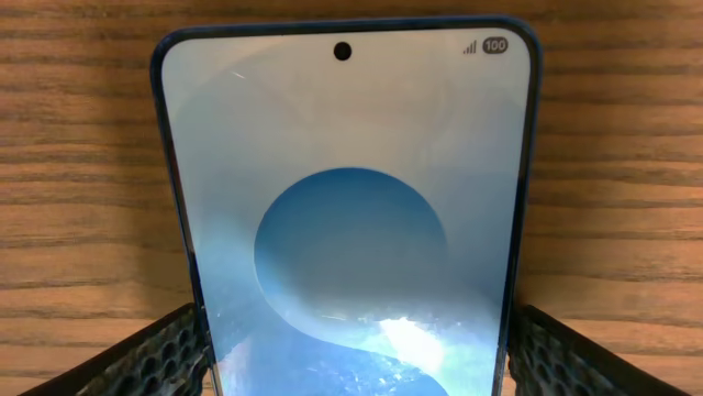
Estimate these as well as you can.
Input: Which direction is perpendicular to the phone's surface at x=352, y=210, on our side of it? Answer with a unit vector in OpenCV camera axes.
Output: x=-0.02, y=0.32, z=-0.95
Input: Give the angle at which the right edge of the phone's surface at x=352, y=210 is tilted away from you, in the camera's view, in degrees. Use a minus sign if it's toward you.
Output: -1
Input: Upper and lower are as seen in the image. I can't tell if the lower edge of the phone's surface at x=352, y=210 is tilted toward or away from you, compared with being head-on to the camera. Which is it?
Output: away
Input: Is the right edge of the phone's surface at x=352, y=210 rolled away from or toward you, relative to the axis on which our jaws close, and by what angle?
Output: 0°
